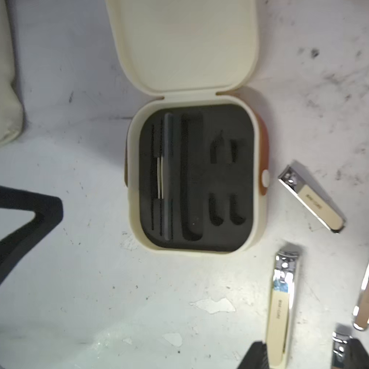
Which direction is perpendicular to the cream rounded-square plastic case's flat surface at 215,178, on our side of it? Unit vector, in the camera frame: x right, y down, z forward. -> x=-0.59, y=0.00, z=-0.81
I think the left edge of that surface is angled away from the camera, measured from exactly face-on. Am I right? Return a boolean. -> true
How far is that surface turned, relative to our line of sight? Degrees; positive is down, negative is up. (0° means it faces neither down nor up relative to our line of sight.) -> -2
